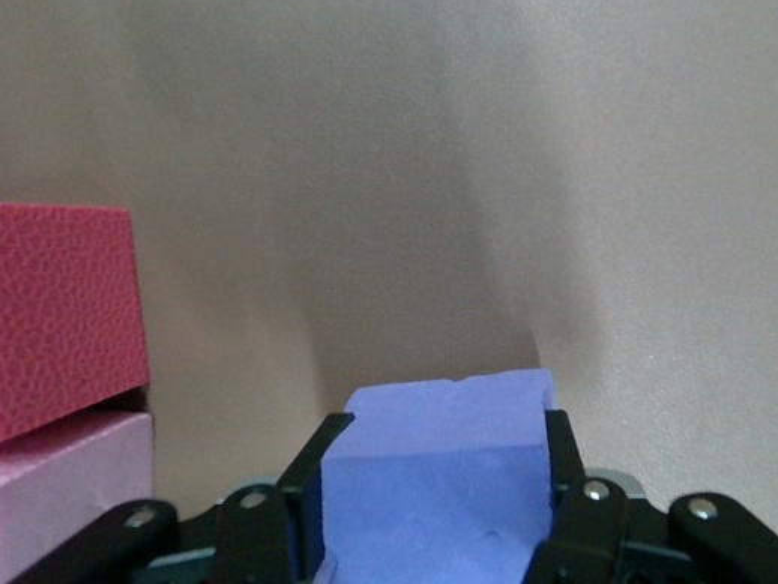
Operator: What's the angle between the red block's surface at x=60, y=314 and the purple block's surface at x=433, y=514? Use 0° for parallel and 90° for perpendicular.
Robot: 88°
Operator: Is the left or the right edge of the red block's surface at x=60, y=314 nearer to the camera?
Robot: the left edge
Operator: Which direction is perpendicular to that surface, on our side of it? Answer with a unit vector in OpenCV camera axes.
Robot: [0.97, -0.13, -0.21]
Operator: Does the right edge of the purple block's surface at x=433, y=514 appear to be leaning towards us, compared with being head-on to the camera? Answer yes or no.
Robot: yes
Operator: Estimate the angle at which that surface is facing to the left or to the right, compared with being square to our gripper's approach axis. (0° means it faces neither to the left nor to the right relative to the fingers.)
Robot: to the left by 6°
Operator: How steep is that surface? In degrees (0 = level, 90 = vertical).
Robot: 7°
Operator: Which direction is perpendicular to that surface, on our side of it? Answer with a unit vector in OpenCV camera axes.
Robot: [-0.25, -0.03, -0.97]
